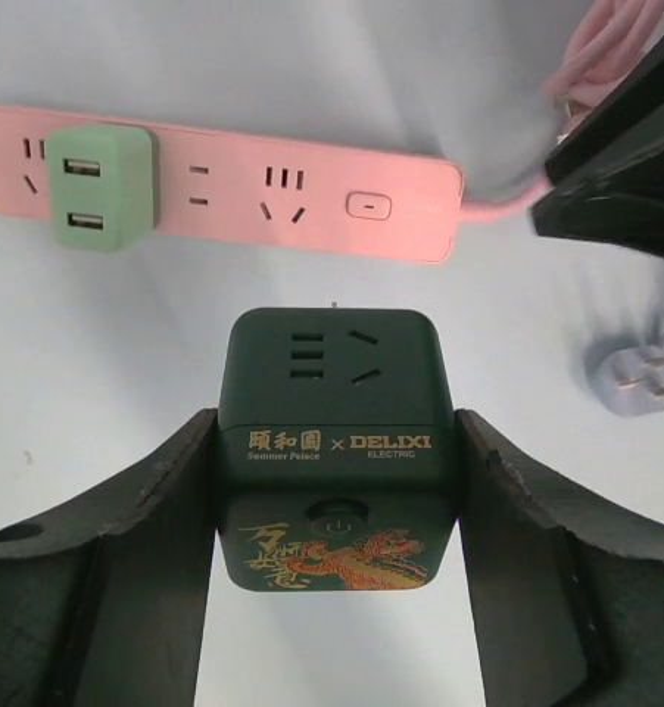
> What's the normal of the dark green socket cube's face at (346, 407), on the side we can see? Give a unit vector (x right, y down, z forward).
[0.02, -0.69, -0.73]
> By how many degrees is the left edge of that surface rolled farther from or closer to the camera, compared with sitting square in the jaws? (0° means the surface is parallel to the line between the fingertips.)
Closer to the camera by 3 deg
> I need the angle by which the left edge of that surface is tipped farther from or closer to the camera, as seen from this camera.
Closer to the camera by 3 deg
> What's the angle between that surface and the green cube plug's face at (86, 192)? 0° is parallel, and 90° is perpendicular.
65 deg
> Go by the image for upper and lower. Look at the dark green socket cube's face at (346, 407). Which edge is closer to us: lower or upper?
The lower edge
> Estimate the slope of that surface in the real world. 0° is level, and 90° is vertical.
63 deg
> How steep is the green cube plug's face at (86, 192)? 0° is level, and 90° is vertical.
2 deg
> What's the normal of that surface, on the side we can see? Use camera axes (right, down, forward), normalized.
[-0.02, 0.36, -0.93]
